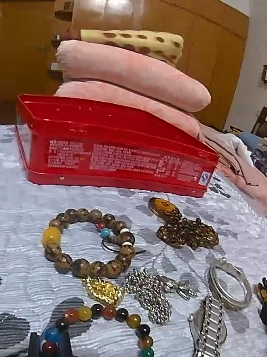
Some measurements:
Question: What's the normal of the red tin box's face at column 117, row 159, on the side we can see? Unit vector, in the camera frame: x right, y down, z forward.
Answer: [0.43, 0.45, -0.78]

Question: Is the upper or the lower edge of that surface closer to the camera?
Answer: Upper.

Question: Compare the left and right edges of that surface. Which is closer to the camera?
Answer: Left.

